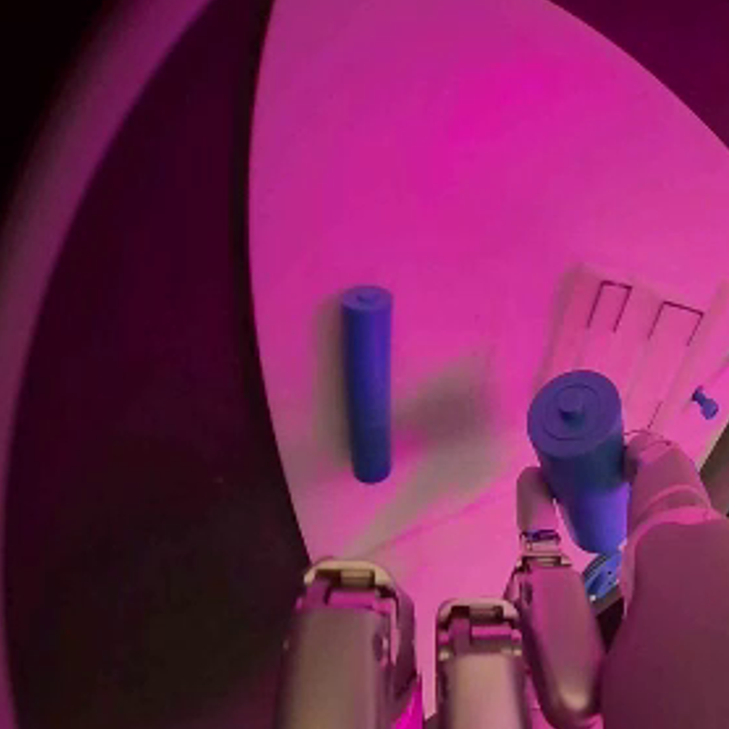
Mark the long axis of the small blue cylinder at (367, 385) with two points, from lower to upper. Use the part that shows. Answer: (372, 482) and (368, 286)
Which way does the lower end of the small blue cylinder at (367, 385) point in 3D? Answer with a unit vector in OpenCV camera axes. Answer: x=0.04, y=0.89, z=0.45
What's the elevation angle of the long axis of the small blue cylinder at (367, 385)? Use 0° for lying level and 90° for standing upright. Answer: 2°
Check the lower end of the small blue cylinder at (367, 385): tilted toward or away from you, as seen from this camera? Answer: Away from me
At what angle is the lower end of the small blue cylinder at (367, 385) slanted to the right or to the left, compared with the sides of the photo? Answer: To the right by 1°
